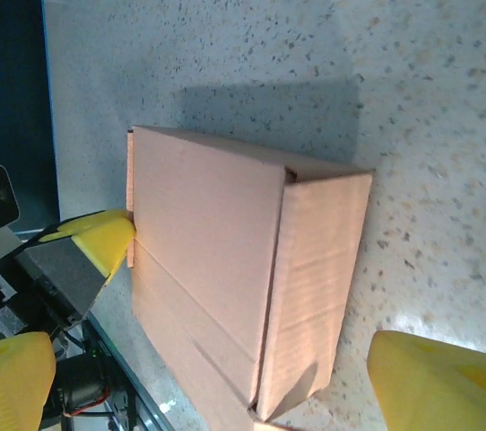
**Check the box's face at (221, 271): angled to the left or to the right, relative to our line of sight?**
Left.

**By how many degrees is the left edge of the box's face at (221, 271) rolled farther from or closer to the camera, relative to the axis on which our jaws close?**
59° farther.

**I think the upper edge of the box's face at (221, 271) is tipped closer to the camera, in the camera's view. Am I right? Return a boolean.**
True

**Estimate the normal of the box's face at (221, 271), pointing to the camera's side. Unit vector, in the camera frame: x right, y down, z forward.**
(-0.81, 0.08, -0.58)

